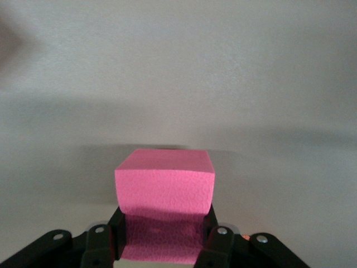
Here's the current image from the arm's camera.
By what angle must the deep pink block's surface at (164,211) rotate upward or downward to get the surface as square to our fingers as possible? turn it upward by 6 deg
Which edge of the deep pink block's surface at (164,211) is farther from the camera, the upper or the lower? the lower edge
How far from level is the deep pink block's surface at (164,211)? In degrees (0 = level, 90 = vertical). 6 deg
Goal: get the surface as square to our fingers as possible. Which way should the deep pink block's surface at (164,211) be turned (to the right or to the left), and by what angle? turn it to the right by 2 deg
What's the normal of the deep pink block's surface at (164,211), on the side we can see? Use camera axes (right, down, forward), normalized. (-0.05, 0.18, -0.98)
